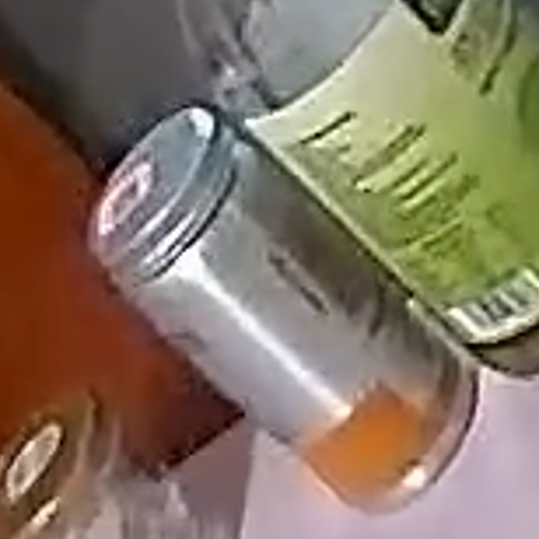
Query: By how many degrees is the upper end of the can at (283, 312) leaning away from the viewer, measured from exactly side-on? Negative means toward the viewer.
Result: -23
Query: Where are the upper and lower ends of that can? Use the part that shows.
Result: (132, 149) and (440, 471)
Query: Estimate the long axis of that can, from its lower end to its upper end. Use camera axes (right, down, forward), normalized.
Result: x=-0.67, y=-0.65, z=-0.37
